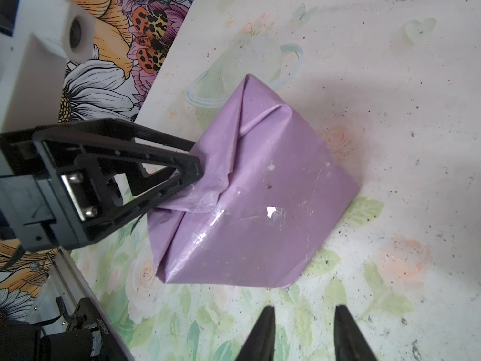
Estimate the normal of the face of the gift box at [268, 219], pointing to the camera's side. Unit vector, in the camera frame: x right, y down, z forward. [0.35, 0.45, -0.82]
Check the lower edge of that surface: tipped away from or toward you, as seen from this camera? away
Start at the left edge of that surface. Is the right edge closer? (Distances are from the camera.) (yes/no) no
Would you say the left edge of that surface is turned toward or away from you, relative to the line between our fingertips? toward
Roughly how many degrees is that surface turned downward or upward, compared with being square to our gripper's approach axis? 9° down
